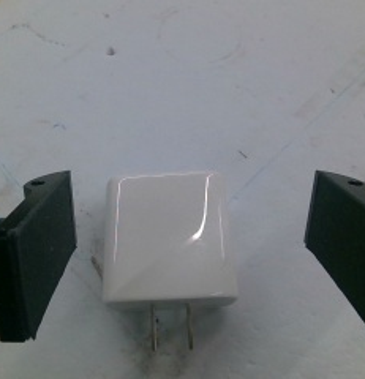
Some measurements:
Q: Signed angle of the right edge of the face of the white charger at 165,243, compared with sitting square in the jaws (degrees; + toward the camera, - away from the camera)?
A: 3
